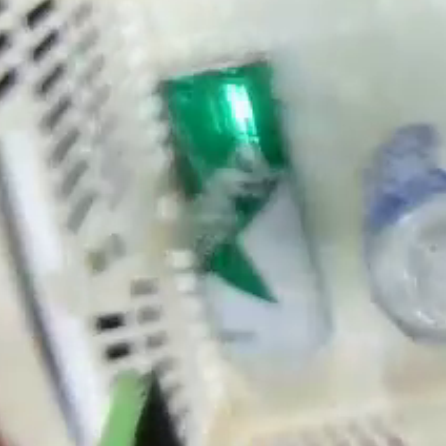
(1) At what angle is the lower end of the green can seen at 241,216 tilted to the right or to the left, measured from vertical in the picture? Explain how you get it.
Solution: Ends: lower 276,364; upper 210,68
Result: 12° right
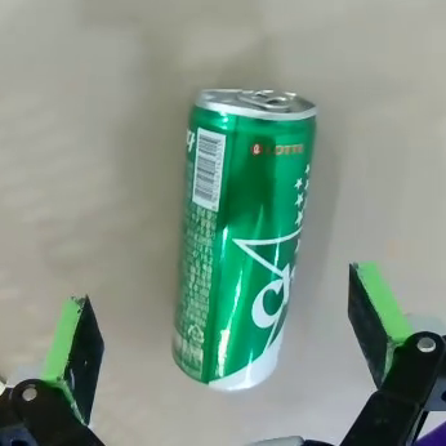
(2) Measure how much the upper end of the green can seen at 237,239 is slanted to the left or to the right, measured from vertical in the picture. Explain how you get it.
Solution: Ends: upper 252,88; lower 220,389
Result: 6° right
